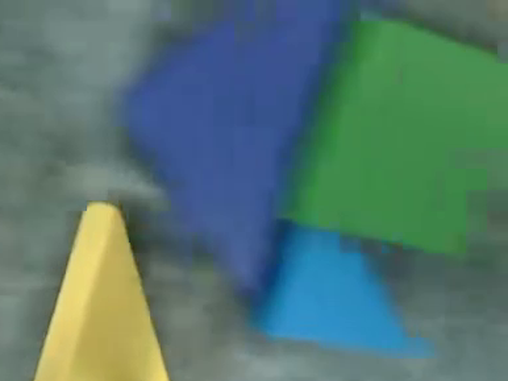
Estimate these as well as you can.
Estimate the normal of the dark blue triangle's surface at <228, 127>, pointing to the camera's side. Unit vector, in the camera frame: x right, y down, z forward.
(0.35, 0.27, -0.90)

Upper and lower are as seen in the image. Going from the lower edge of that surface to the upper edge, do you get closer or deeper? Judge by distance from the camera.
Closer.

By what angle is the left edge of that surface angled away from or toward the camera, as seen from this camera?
19° toward.

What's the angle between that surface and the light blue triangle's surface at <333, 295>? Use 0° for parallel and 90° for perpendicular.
5°.

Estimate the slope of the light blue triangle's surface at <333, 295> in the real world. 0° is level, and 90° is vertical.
4°.

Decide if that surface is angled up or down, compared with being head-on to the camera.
Down.

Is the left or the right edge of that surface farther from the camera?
Right.

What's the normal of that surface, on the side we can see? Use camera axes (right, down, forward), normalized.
(0.43, 0.26, -0.87)

